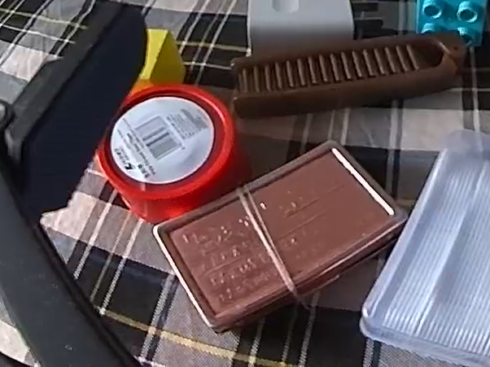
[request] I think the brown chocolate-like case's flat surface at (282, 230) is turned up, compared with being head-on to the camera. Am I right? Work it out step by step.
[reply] Normal (right, down, forward): (-0.17, -0.44, -0.88)
Result: Yes.
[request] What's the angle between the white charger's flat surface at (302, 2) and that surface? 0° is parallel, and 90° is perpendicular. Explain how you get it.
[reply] Normal (right, down, forward): (-0.09, -0.48, -0.87)
Other normal: (-0.17, -0.44, -0.88)
Result: 5 degrees.
